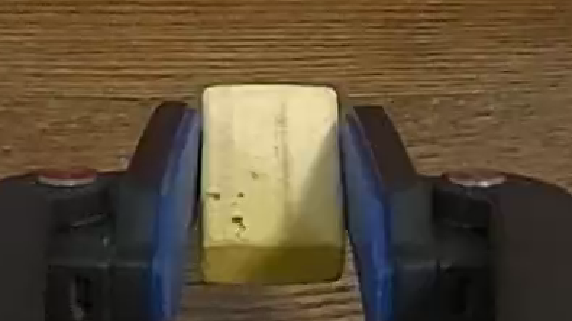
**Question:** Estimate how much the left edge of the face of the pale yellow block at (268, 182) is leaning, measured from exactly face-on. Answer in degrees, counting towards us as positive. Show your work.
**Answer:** Normal (right, down, forward): [0.06, -0.39, -0.92]
Result: 3

